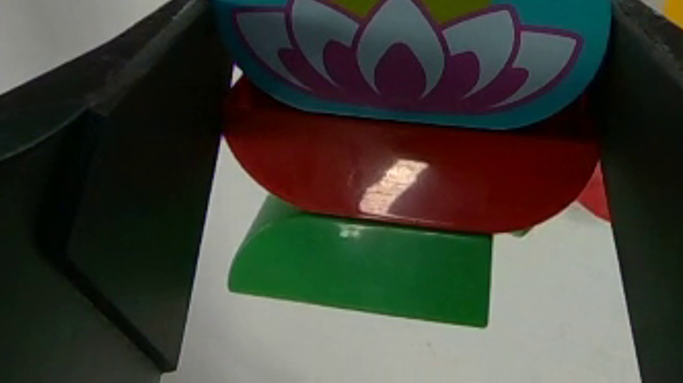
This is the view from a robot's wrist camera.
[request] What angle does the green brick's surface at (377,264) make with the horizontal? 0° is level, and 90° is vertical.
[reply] 33°
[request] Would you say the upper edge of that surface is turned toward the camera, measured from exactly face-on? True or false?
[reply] True
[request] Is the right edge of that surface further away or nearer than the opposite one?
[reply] Nearer
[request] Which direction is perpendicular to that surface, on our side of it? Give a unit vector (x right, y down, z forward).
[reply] (-0.26, 0.31, -0.91)
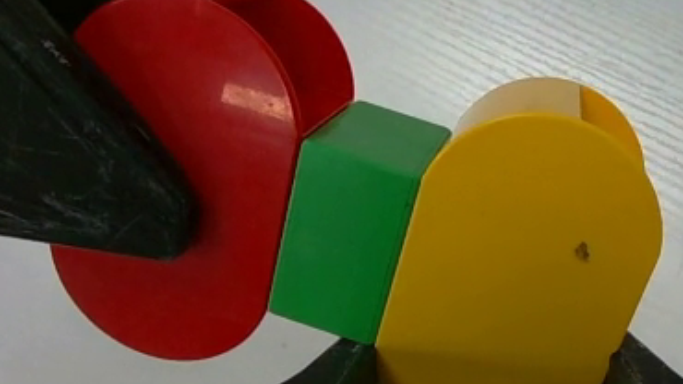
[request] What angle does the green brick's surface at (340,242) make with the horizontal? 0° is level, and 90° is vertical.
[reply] 32°
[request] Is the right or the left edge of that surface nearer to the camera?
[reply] The right edge
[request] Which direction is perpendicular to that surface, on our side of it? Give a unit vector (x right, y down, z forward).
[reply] (-0.28, 0.28, -0.92)
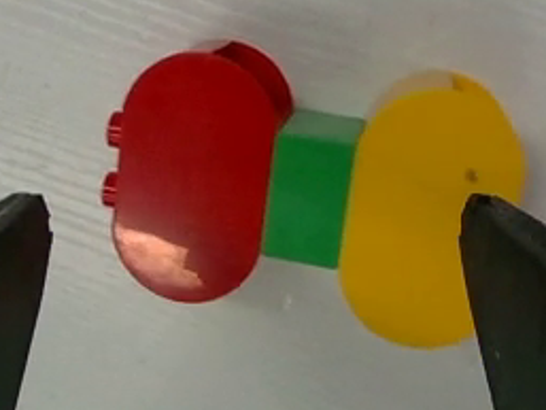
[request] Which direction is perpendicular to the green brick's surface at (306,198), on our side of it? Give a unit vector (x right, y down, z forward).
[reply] (-0.15, 0.27, -0.95)
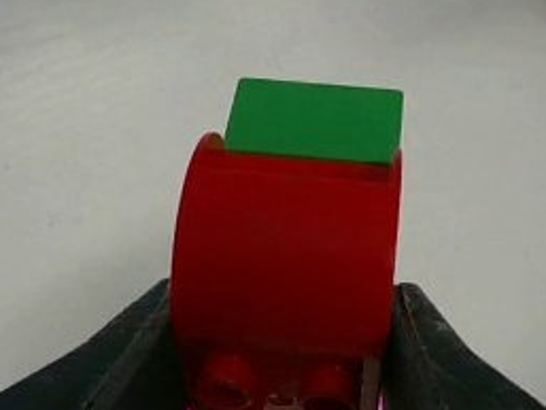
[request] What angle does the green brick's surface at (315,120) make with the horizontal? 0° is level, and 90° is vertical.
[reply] 53°
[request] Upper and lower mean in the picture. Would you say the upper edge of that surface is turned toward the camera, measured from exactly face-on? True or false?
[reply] False
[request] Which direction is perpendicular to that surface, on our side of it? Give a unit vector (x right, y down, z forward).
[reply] (-0.05, -0.66, -0.75)
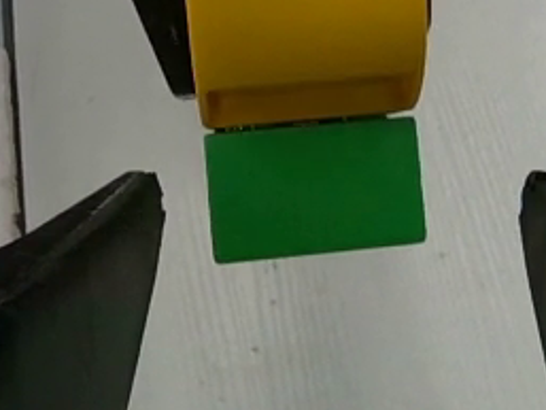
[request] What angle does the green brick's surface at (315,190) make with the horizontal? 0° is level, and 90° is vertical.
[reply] 33°
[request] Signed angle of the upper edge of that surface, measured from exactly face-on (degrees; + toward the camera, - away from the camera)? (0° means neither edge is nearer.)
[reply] 12
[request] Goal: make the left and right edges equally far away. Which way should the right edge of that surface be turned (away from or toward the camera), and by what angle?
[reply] Turn it toward the camera by 5°
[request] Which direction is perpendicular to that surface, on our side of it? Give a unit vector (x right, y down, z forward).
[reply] (0.03, 0.22, -0.97)
